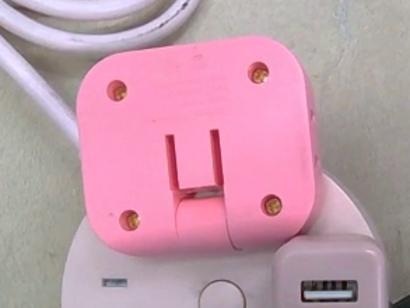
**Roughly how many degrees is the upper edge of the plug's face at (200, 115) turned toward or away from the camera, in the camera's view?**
away from the camera by 11 deg

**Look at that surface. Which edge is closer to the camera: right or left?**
the right edge

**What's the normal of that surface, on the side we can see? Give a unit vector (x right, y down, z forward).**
x=-0.31, y=-0.12, z=-0.94

